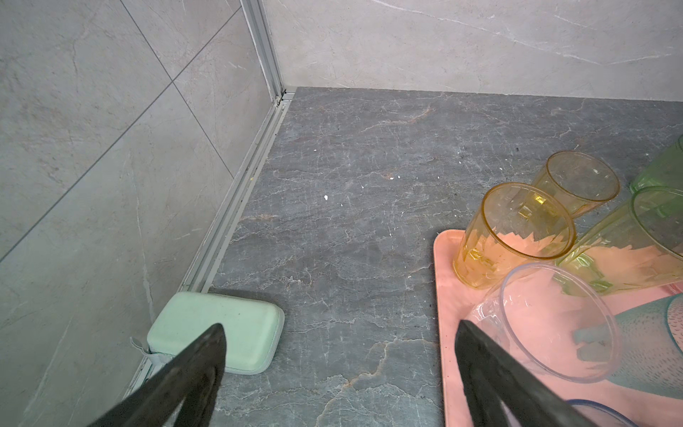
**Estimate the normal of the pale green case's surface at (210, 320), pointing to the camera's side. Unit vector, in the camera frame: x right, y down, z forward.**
x=-0.15, y=-0.63, z=-0.76

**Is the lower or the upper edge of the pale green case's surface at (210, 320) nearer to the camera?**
The lower edge.

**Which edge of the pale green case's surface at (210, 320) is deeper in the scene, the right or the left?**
The left edge.

